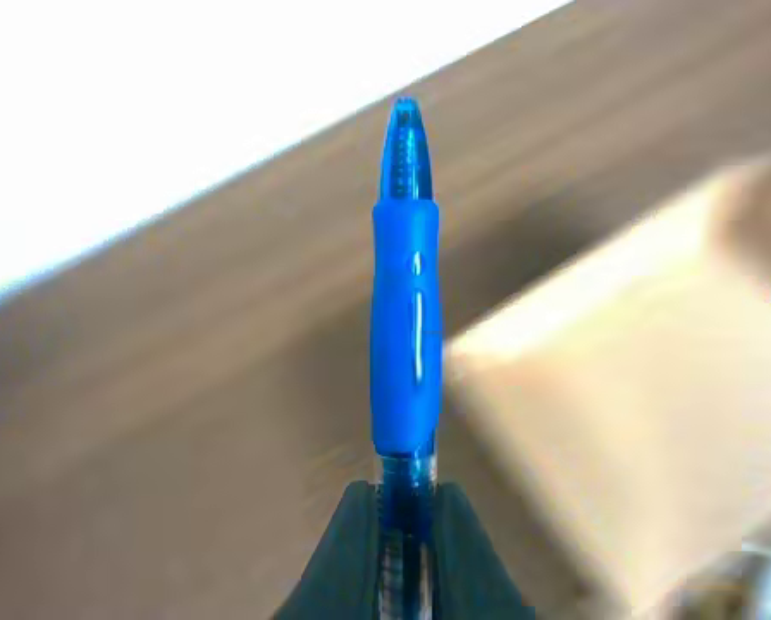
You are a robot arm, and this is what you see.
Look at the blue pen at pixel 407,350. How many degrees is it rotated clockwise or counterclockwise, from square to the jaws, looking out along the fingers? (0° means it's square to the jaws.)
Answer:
CCW by 1°
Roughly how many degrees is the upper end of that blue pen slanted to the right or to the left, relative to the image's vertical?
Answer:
left by 1°
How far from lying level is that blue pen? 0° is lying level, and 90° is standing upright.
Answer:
17°
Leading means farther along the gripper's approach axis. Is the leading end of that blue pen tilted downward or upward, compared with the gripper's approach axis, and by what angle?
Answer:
up by 61°
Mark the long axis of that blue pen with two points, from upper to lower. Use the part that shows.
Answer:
404,99 and 409,617
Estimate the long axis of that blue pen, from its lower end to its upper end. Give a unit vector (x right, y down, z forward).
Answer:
x=-0.01, y=-1.00, z=0.05
